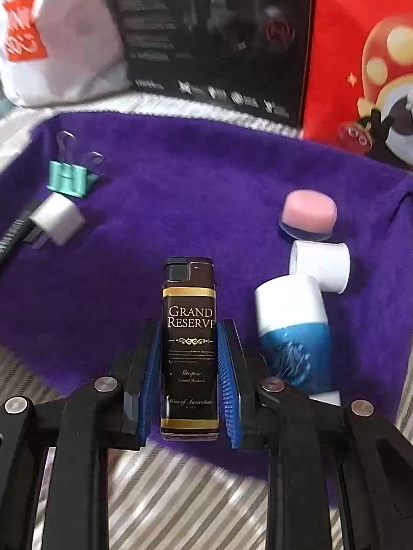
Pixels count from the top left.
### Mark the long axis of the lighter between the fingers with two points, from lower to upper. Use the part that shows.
(187, 441) and (189, 257)

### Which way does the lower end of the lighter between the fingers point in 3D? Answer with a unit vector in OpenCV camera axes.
[0.01, 0.93, -0.37]

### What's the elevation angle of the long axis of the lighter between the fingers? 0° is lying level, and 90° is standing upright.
4°

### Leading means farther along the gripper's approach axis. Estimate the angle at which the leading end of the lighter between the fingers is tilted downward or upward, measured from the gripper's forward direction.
49° up

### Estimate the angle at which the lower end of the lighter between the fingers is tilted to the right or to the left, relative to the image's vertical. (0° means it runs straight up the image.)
1° left

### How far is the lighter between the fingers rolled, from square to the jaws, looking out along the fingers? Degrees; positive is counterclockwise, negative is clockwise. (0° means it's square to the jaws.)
-1

